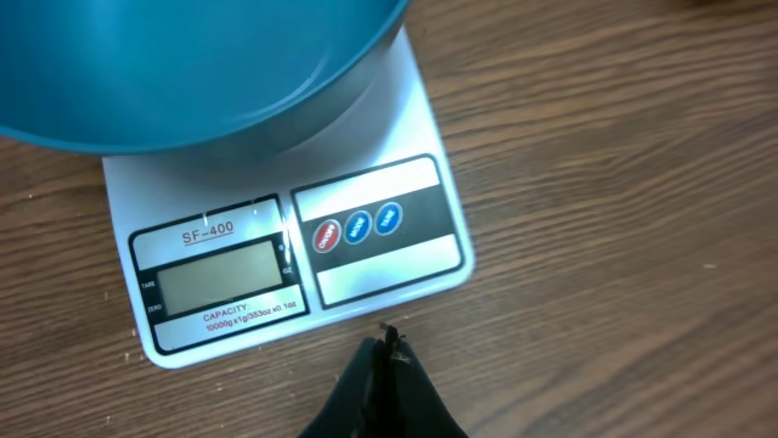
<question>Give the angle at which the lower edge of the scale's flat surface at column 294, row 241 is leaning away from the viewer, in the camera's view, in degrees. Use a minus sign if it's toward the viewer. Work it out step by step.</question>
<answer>Normal (right, down, forward): x=0.06, y=-0.09, z=-0.99
Result: -2</answer>
